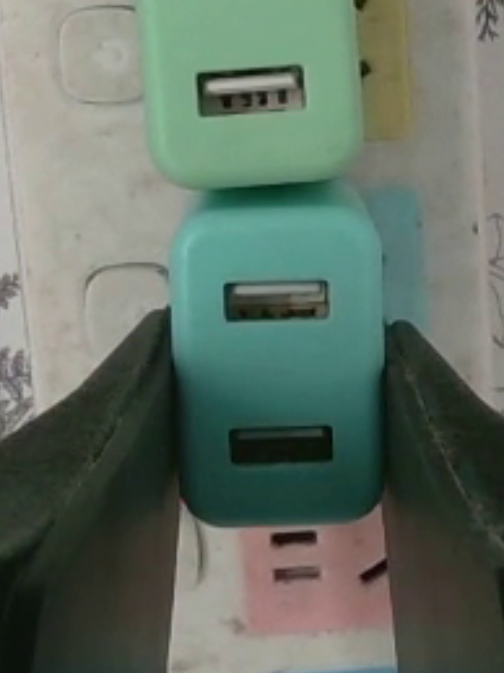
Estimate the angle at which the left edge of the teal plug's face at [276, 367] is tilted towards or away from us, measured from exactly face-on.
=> away by 1°
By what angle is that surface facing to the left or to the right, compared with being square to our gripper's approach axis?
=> 0°
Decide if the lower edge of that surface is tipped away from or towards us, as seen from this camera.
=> away
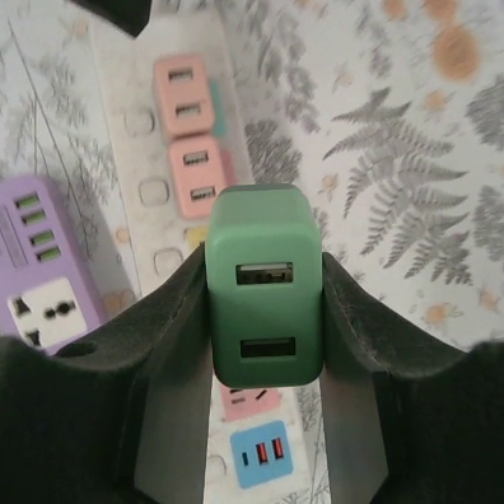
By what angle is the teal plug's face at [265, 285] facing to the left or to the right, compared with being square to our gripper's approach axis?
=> right by 1°
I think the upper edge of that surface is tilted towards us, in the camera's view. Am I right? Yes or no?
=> yes
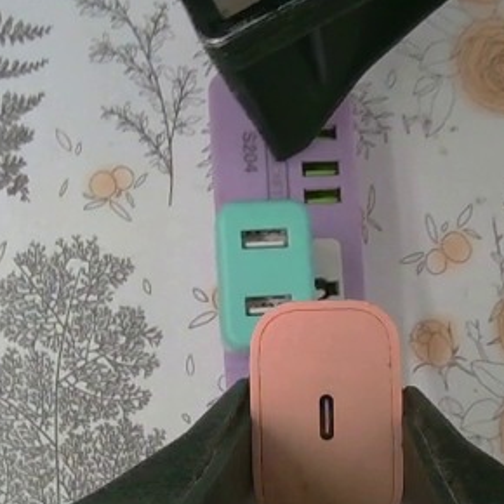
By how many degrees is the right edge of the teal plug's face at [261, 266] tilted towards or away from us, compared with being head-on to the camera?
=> away by 2°
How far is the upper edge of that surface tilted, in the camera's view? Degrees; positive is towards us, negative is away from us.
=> -9
